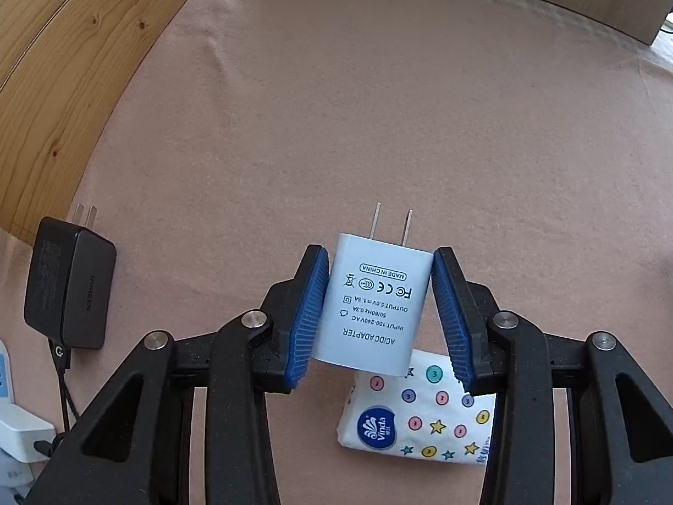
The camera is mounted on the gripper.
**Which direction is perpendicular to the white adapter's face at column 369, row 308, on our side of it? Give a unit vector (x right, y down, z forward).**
(-0.03, -0.16, -0.99)

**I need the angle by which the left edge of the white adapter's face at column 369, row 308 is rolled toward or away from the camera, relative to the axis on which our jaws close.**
4° toward.

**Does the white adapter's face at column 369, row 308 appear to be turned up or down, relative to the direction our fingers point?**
Up.

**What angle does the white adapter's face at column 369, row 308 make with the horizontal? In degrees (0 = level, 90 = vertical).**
5°.

